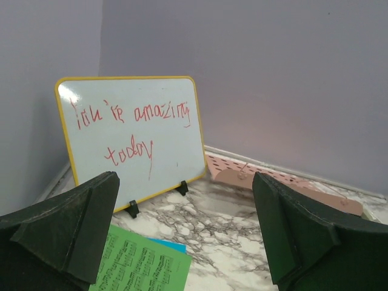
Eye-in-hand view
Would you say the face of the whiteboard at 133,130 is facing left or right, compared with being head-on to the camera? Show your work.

Normal (right, down, forward): x=0.68, y=0.00, z=-0.74
Result: Right.

